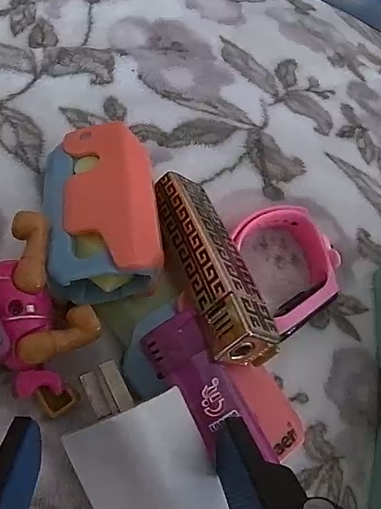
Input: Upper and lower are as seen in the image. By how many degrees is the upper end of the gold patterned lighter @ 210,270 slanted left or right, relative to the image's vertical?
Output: left by 24 deg
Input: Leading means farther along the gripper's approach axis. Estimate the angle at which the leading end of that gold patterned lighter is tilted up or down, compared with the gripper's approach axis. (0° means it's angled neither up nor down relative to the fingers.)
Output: up by 41 deg
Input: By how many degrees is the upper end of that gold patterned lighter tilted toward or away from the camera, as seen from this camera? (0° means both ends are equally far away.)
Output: away from the camera by 37 deg
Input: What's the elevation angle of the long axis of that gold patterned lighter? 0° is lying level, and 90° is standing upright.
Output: 19 deg
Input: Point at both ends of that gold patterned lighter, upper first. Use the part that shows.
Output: 166,173 and 251,368
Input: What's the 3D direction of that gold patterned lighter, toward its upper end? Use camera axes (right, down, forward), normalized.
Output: [-0.31, -0.73, 0.61]
